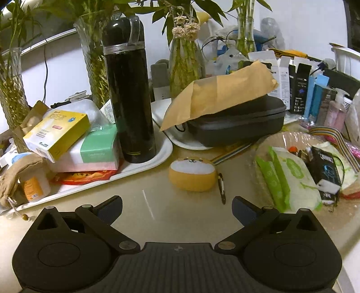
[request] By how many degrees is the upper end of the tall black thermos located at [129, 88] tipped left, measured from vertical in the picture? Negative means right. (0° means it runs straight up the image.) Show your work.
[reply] Ends: upper [123, 15]; lower [141, 163]
Result: 7
